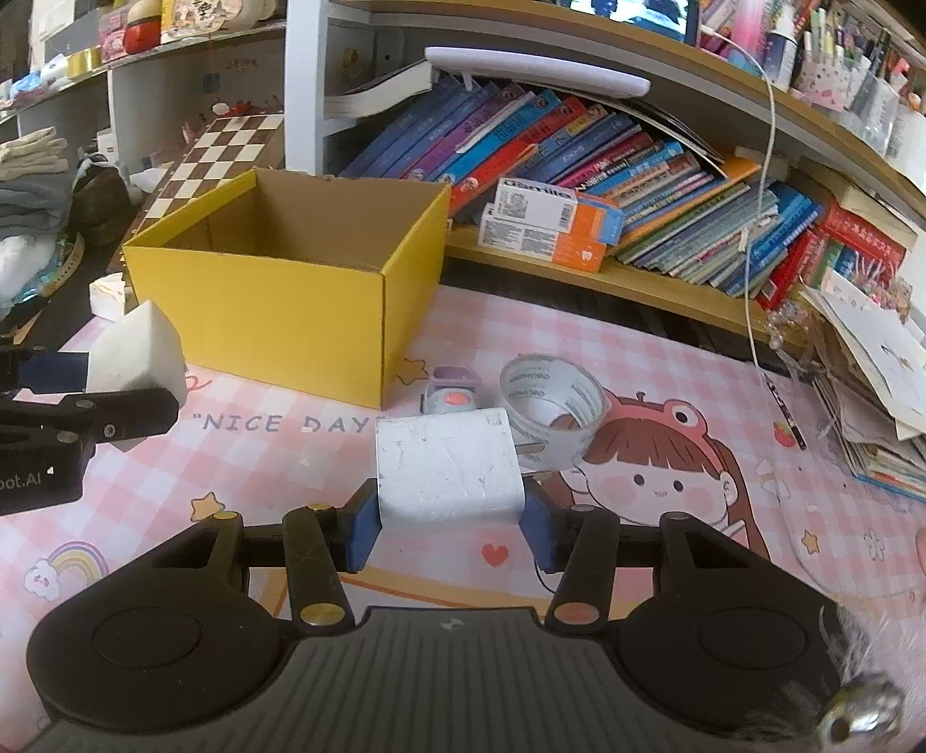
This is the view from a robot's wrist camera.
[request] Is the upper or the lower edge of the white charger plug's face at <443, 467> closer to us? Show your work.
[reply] Normal (right, down, forward): [0.03, -0.62, -0.79]
Result: Lower.
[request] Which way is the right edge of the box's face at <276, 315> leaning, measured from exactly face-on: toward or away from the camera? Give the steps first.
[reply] Normal (right, down, forward): [-0.16, 0.64, -0.75]
Result: Toward.
